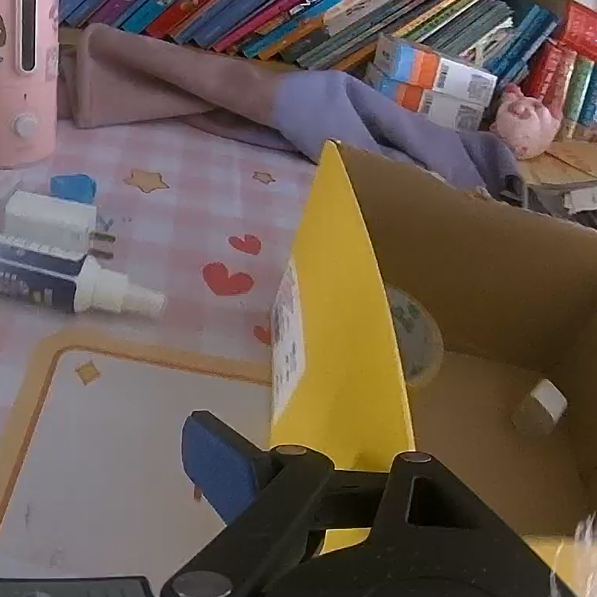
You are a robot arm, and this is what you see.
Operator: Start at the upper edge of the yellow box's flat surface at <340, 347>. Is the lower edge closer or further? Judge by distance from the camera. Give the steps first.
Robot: Normal (right, down, forward): x=-0.94, y=-0.22, z=-0.26
Result: closer
